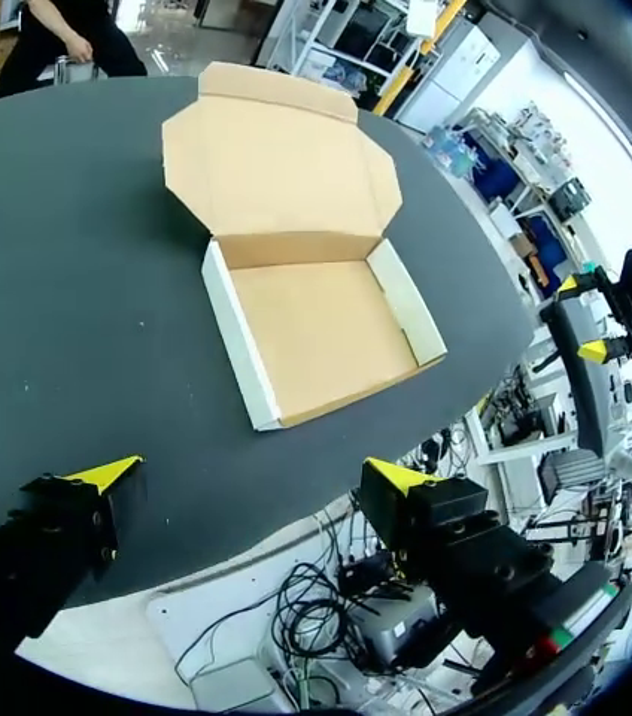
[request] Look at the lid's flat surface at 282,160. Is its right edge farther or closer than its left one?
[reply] Farther
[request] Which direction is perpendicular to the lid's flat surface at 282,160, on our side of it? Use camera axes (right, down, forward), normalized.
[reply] [0.60, 0.11, -0.79]
